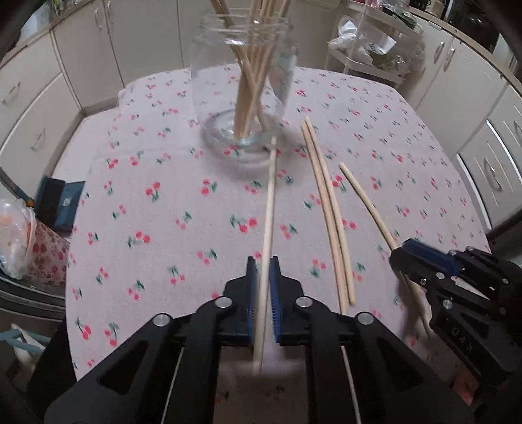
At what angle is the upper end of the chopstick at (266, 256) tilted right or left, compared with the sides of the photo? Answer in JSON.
{"direction": "right", "degrees": 5}
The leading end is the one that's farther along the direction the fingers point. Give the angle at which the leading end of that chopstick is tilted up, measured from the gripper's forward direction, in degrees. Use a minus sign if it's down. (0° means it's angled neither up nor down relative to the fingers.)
46
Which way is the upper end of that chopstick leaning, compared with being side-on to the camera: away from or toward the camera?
Away
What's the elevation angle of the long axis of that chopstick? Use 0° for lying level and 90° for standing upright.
1°
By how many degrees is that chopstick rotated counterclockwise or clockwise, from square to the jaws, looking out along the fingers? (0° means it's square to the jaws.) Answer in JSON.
{"direction": "clockwise", "degrees": 7}
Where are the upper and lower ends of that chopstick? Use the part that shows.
(274, 136) and (255, 375)
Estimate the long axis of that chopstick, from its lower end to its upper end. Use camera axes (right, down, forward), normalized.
x=0.08, y=-0.88, z=0.47
